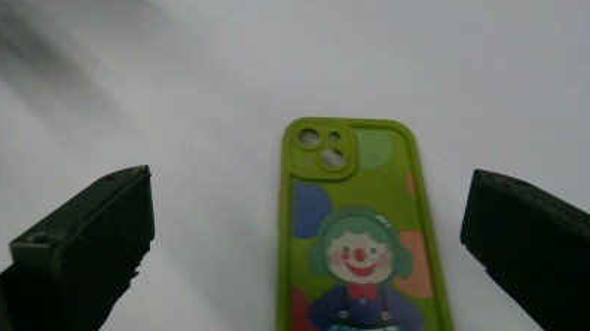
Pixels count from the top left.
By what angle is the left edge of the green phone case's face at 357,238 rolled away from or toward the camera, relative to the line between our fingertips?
1 degree away
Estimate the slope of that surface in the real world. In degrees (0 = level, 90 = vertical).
0 degrees
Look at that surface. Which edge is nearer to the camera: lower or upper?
Lower
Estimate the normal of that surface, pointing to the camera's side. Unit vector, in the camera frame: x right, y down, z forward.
x=0.04, y=-0.47, z=-0.88
